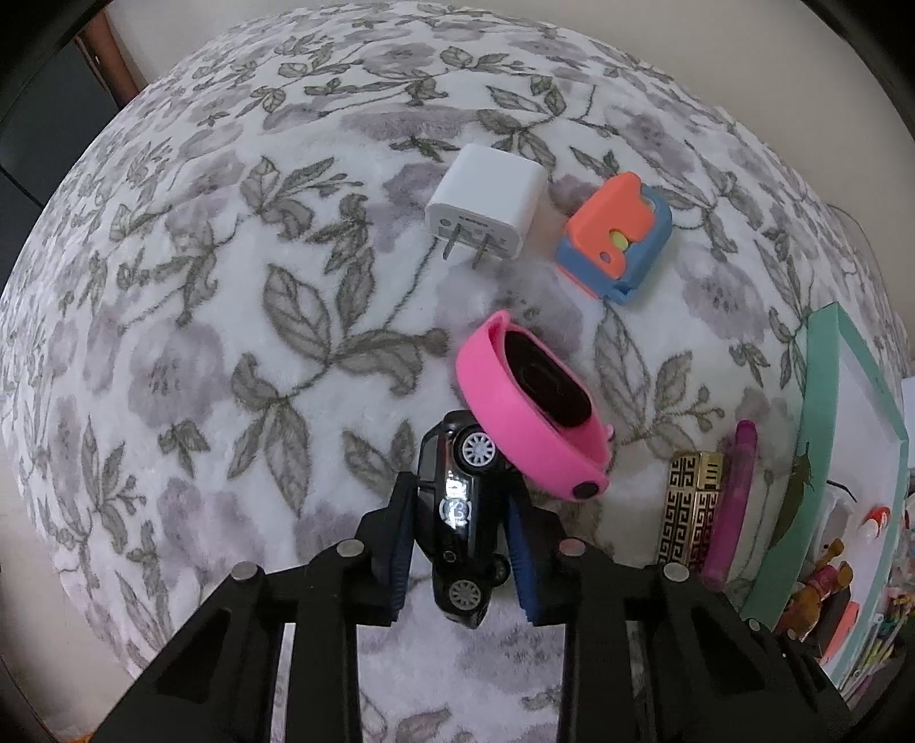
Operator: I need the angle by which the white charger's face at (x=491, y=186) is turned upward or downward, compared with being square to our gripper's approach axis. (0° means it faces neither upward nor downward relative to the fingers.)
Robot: upward by 26°
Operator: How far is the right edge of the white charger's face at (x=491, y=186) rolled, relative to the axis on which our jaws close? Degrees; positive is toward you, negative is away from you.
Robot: -1
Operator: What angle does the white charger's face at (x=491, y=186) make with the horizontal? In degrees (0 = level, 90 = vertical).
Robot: 0°
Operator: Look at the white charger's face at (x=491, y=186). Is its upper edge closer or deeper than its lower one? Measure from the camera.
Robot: deeper
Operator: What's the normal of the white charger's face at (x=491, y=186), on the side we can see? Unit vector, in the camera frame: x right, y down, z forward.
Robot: x=0.04, y=-0.24, z=-0.97
